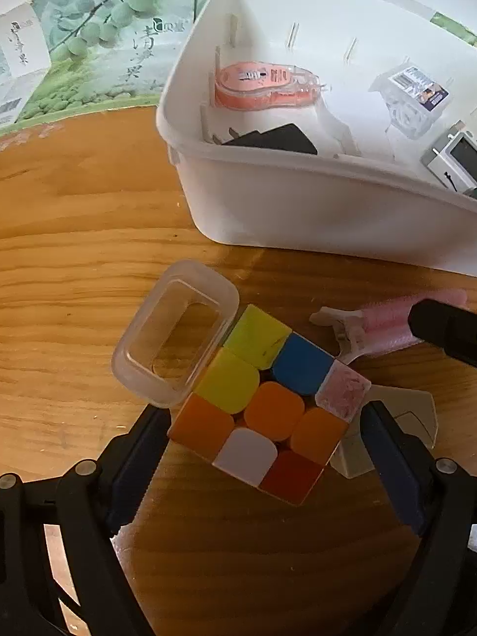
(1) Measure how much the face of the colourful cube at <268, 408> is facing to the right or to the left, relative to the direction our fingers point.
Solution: 9 degrees to the right
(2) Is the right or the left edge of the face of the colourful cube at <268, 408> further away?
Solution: the right edge
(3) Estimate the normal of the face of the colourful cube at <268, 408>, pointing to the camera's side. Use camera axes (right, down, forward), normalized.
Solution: [0.07, -0.17, -0.98]
